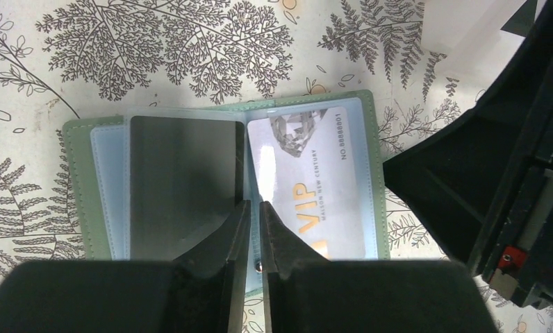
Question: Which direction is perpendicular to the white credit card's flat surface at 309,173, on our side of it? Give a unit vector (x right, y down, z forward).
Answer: (0.38, 0.03, -0.93)

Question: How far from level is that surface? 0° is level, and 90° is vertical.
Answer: 2 deg

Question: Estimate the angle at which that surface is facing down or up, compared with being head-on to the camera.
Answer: Down by 4 deg

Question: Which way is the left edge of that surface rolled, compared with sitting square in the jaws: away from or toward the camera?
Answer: Toward

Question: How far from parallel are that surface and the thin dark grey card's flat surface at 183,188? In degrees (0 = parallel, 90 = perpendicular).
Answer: 1 deg

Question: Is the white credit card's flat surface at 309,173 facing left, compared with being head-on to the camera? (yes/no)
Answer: No

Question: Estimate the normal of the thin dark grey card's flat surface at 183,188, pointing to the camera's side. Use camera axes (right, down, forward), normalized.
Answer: (0.37, 0.05, -0.93)

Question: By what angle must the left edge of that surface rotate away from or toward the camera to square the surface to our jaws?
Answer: Turn it away from the camera by 18 deg

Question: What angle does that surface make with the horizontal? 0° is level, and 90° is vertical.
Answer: 2 deg

